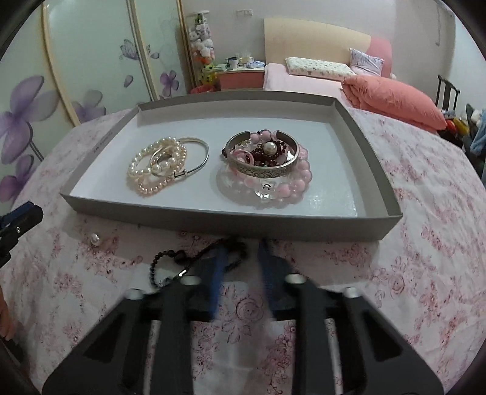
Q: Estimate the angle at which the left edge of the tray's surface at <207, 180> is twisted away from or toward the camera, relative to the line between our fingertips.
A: away by 4°
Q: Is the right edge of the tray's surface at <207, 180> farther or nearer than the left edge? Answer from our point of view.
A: nearer
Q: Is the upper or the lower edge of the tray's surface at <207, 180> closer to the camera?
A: lower
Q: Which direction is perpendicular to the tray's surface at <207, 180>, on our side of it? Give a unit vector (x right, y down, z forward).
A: [-0.07, -0.62, -0.78]
